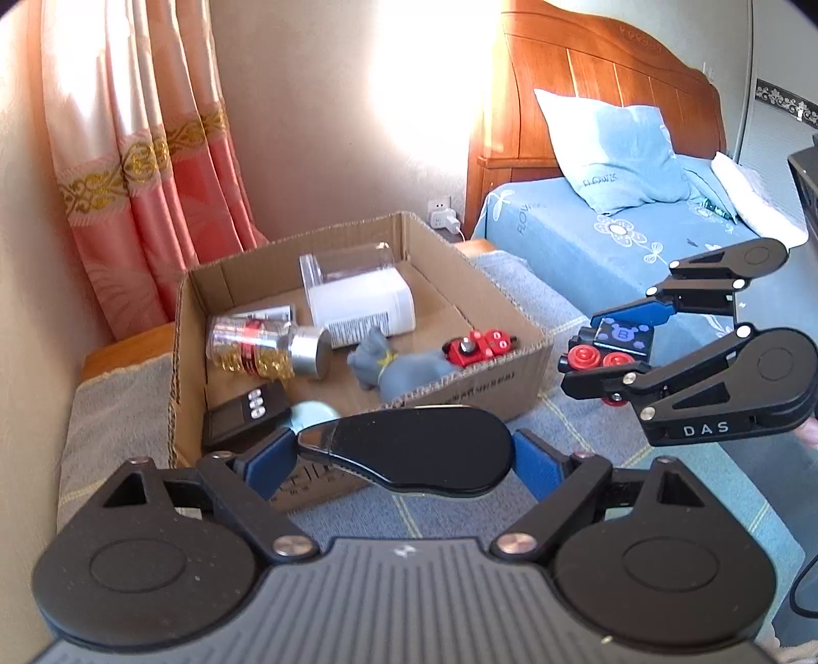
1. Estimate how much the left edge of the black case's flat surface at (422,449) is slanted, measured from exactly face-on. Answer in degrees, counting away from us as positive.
1
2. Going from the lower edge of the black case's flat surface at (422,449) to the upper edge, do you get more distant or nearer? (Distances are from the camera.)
more distant
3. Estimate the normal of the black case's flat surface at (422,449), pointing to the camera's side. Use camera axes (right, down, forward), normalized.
(-0.04, -0.77, -0.64)
